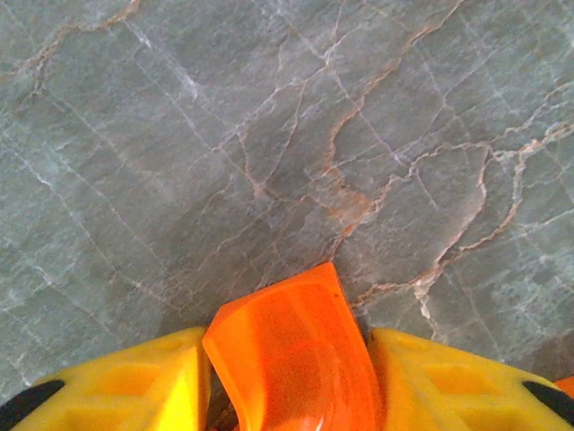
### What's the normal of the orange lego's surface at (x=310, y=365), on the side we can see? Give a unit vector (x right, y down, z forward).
[-0.08, -0.11, -0.99]

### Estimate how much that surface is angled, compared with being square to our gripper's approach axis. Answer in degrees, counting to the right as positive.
-4

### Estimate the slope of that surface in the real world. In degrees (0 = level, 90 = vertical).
15°.

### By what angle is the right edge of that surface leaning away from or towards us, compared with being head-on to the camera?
1° towards.

